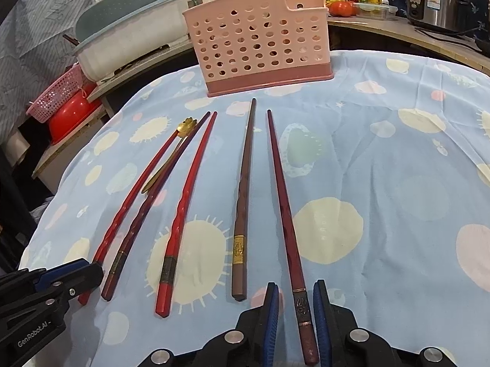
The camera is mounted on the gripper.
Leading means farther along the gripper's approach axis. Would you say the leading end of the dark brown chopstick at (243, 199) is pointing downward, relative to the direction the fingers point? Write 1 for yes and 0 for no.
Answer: 0
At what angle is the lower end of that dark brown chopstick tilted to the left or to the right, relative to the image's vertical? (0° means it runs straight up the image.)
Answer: Left by 4°
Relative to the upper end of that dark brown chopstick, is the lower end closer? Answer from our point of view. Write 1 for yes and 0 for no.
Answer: 1
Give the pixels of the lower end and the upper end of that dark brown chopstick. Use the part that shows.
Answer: (238, 301) and (254, 98)
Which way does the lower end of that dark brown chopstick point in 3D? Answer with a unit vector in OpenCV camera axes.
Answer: (-0.05, 0.68, -0.73)
